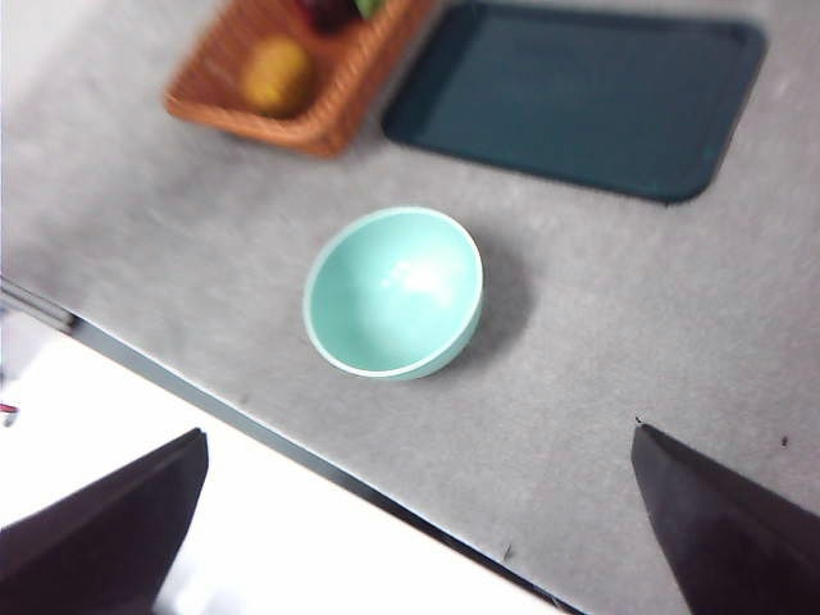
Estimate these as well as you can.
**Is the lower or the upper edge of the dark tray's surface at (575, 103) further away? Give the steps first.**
Normal (right, down, forward): [-0.33, -0.42, -0.85]
Result: Upper.

